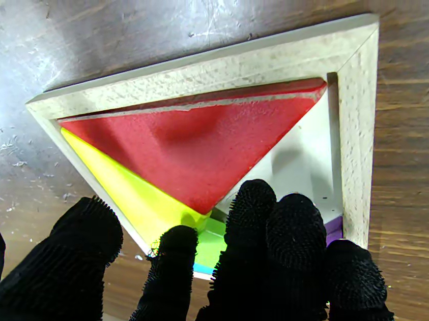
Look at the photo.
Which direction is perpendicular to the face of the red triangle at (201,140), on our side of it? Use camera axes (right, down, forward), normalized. (-0.34, 0.63, -0.69)
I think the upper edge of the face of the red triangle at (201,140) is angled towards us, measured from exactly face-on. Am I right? Yes.
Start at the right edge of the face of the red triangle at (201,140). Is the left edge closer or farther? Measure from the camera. Farther.
